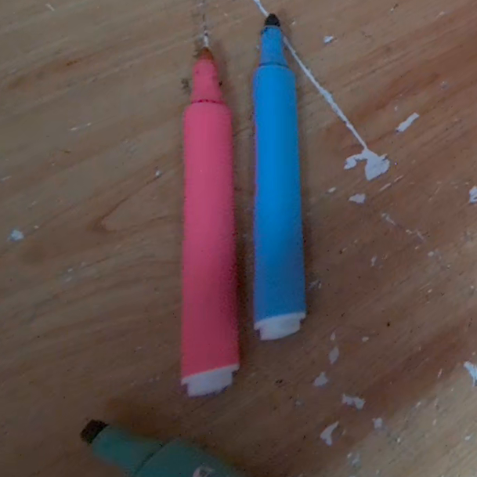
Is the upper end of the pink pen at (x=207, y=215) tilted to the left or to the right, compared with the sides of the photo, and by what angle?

0°

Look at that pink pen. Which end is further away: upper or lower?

upper

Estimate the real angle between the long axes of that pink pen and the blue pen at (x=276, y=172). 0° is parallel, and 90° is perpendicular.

2°

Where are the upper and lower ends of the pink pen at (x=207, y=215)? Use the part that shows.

(x=207, y=48) and (x=207, y=394)

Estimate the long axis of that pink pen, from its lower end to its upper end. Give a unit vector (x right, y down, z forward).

[-0.08, -0.96, 0.25]

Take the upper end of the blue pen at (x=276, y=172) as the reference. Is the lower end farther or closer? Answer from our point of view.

closer

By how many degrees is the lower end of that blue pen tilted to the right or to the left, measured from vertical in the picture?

right by 2°

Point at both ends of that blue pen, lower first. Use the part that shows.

(x=281, y=337) and (x=271, y=14)

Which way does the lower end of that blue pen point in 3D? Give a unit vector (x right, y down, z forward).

[0.07, 0.97, -0.23]

